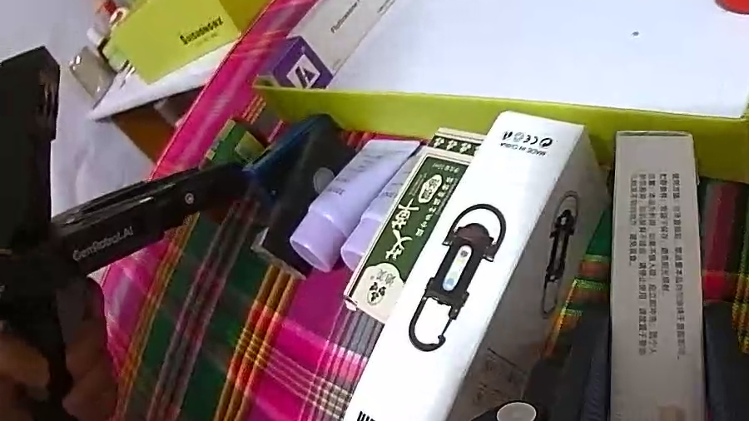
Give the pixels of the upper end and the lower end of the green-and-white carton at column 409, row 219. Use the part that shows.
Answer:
column 463, row 126 and column 361, row 314
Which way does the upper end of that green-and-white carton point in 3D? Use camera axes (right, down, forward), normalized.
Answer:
[0.50, -0.84, 0.21]
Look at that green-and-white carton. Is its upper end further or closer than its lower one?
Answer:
Further.
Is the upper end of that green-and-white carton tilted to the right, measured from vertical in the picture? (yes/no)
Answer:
Yes.
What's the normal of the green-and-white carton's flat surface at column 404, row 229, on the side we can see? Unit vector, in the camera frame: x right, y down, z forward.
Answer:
[-0.60, -0.52, -0.61]
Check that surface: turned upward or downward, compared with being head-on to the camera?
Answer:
Up.
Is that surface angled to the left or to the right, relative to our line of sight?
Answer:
Left.
